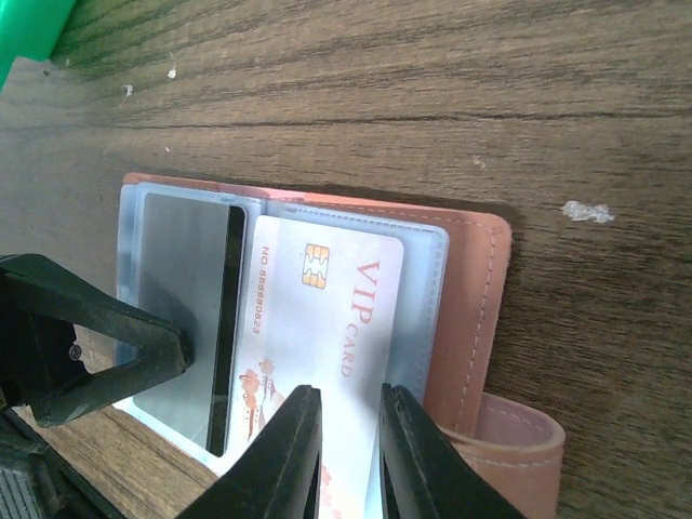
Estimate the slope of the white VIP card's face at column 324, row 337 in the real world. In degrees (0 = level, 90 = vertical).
2 degrees.
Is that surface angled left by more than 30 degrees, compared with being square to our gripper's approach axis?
Yes.
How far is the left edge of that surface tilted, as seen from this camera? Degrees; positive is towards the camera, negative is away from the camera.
-40
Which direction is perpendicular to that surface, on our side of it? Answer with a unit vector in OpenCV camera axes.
x=-0.59, y=0.01, z=-0.80
